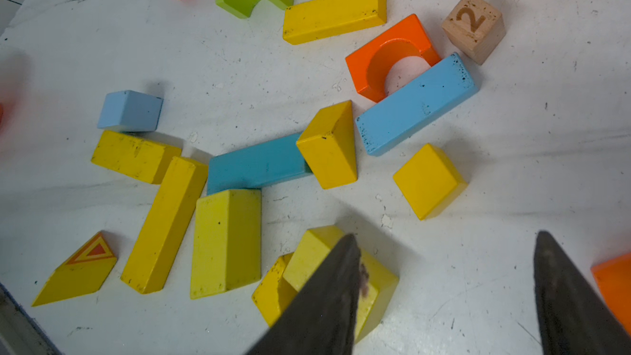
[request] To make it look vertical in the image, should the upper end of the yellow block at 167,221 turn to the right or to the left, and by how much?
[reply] Turn it 22° left.
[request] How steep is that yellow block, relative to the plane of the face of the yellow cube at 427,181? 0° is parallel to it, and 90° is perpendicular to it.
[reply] 2°.
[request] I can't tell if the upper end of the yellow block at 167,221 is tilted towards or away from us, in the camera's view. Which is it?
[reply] Towards.
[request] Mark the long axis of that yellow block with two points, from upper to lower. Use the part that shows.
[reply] 192,159 and 138,293
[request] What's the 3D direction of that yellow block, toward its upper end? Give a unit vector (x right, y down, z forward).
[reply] [0.27, -0.96, -0.12]
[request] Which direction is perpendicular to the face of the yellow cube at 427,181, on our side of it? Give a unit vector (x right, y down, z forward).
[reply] [-0.58, -0.03, -0.81]
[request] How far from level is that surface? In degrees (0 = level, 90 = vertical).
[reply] 2°.
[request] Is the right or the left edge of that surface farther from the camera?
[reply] Left.
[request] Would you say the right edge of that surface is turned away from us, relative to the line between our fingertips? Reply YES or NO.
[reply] NO
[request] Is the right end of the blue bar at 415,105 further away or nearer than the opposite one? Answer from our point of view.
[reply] Nearer.
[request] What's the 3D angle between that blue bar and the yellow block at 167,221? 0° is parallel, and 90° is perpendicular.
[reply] 46°.
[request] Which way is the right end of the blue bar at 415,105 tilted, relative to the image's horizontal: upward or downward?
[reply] Up.
